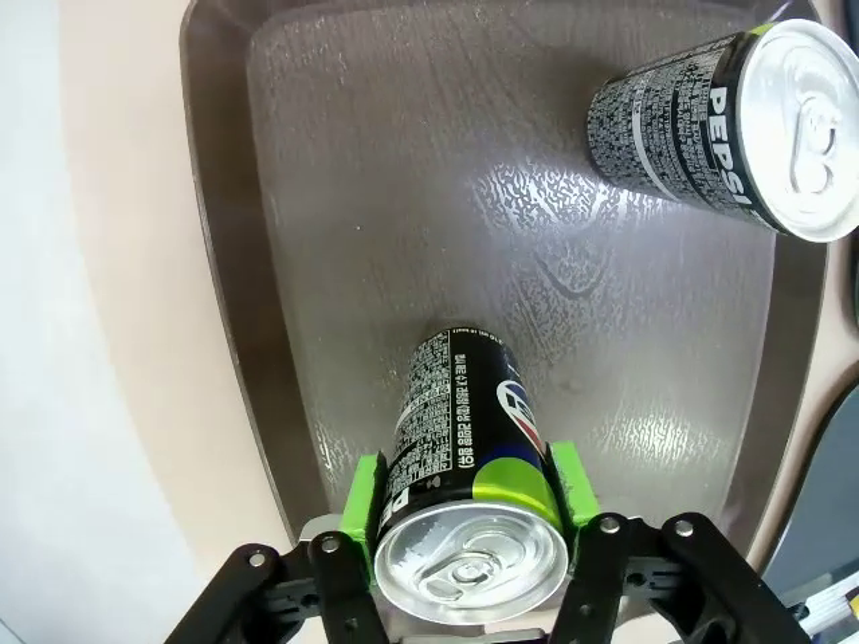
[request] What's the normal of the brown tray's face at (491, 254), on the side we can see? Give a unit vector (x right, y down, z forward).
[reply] [0.01, 0.35, -0.94]
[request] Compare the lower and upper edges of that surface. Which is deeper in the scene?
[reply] Lower
